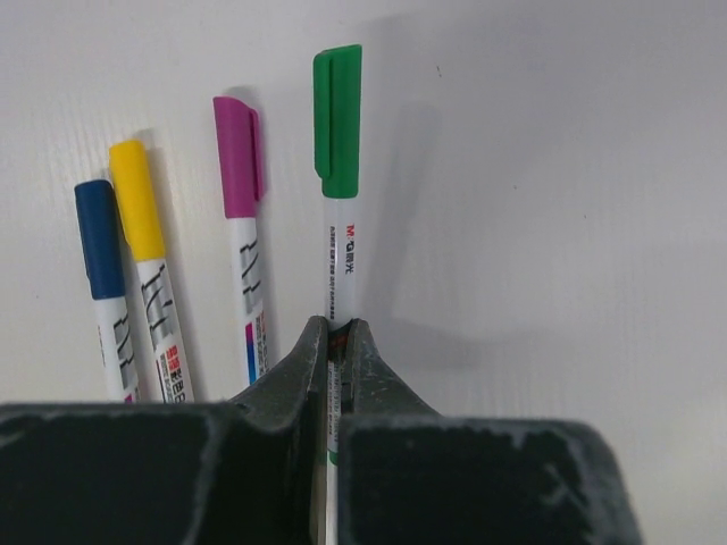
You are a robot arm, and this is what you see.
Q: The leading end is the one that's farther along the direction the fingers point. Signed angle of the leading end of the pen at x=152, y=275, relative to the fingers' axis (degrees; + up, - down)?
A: 47
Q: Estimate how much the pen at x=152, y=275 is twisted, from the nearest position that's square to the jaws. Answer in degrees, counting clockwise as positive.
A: -12
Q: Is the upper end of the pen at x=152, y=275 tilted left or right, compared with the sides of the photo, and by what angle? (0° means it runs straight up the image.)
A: Left by 12°
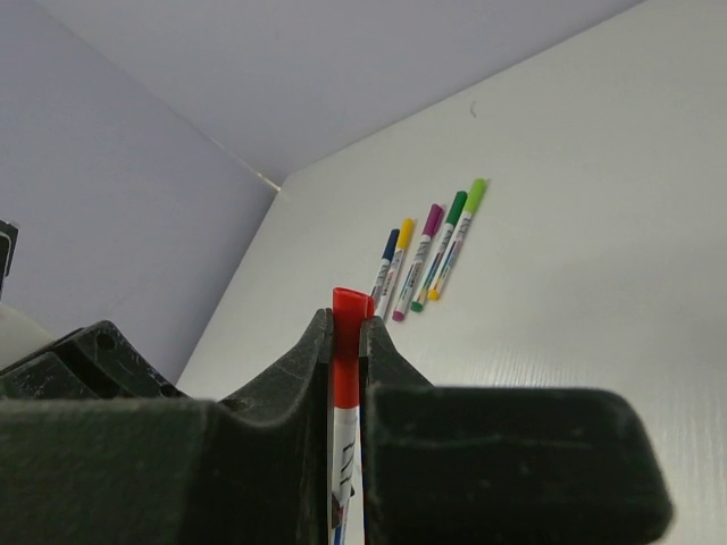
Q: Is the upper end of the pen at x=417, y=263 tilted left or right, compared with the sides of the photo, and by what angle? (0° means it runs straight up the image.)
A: Right by 20°
